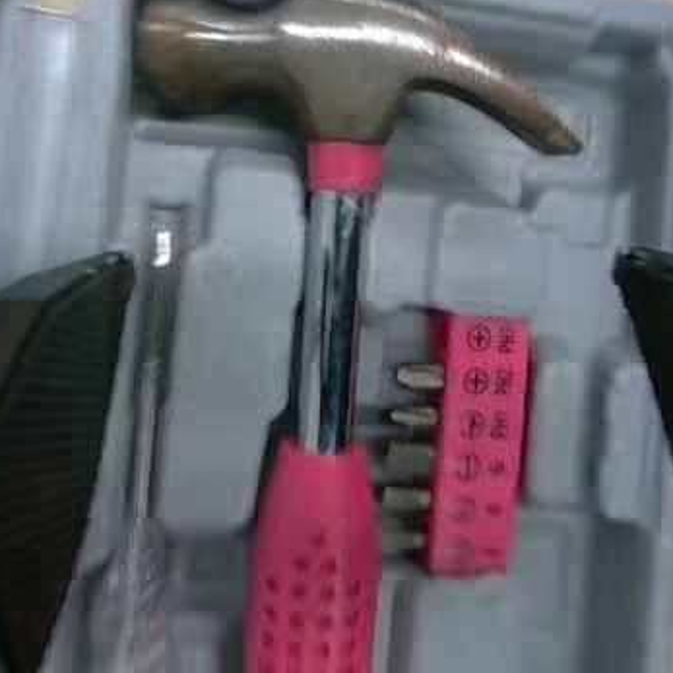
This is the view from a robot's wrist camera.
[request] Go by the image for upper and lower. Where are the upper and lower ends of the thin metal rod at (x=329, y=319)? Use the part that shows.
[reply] (x=338, y=192) and (x=320, y=451)
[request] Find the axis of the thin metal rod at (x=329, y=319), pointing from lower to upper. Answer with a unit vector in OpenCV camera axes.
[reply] (0.07, -0.99, -0.08)
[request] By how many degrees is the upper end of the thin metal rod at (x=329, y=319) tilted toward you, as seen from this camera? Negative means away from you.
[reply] 3
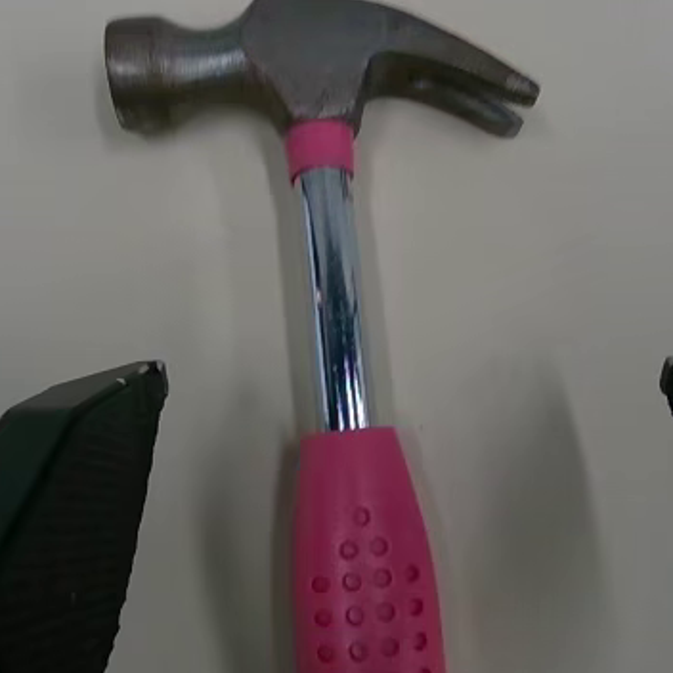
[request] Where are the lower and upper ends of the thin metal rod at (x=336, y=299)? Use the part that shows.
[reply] (x=346, y=429) and (x=326, y=168)
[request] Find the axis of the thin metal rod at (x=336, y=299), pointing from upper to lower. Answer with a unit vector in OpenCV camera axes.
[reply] (0.08, 0.98, -0.19)
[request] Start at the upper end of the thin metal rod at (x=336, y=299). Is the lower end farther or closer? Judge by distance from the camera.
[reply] closer
